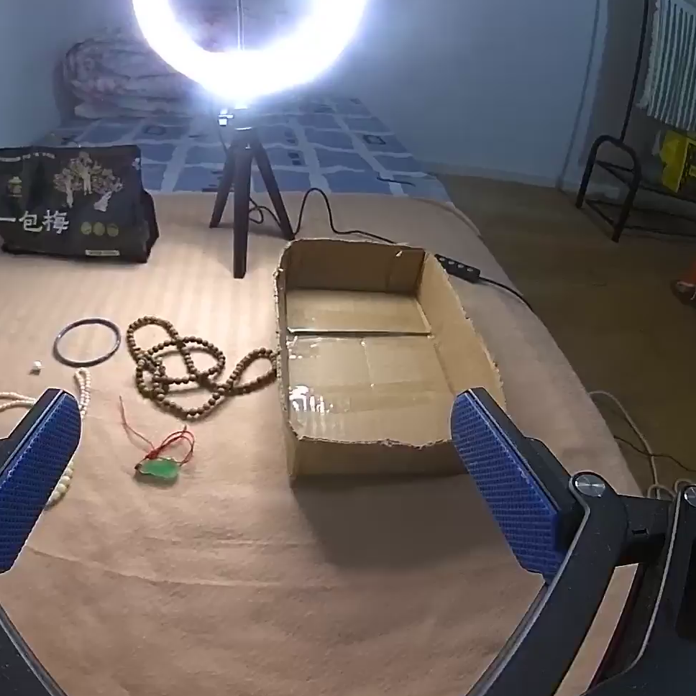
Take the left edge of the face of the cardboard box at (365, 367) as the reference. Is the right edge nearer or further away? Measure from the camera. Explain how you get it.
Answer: Normal (right, down, forward): (0.15, -0.72, -0.67)
Result: Further away
